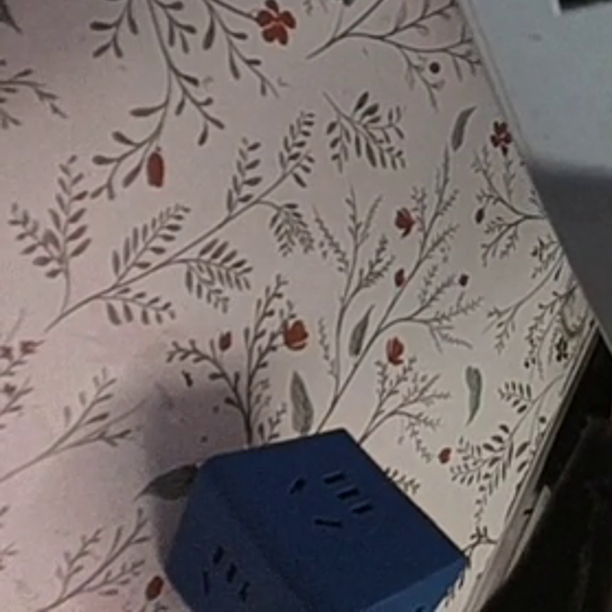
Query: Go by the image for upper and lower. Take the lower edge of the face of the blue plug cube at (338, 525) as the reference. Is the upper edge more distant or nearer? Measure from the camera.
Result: More distant
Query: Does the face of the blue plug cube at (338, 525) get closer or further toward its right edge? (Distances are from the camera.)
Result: Further
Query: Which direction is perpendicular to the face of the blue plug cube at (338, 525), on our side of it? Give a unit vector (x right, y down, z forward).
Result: x=0.38, y=-0.77, z=-0.51
